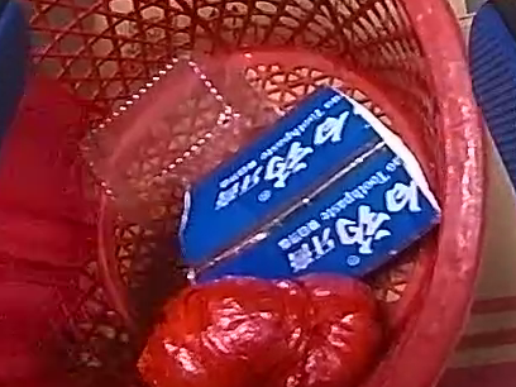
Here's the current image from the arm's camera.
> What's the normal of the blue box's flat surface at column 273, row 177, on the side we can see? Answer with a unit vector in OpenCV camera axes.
[-0.44, -0.22, -0.87]
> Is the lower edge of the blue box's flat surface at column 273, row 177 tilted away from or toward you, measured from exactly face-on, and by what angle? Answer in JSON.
{"direction": "toward", "degrees": 15}
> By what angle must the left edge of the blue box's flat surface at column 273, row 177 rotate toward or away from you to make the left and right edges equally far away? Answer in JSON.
{"turn": "toward", "degrees": 26}
